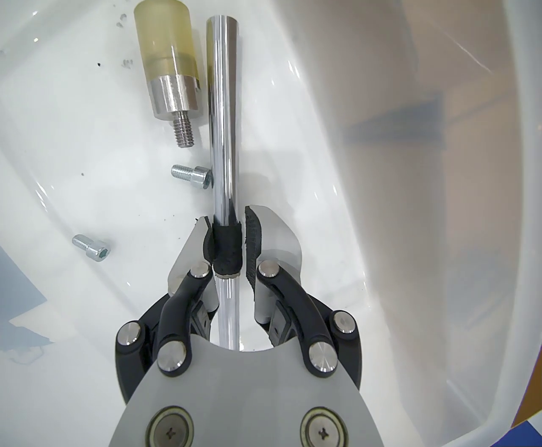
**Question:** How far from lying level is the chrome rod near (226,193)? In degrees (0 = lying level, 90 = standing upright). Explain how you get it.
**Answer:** Ends: lower (231,350); upper (221,15)
Axis, upper to lower (right, down, forward): (-0.02, 0.95, 0.30)
Up: (0.10, 0.36, -0.93)
Result: 4°

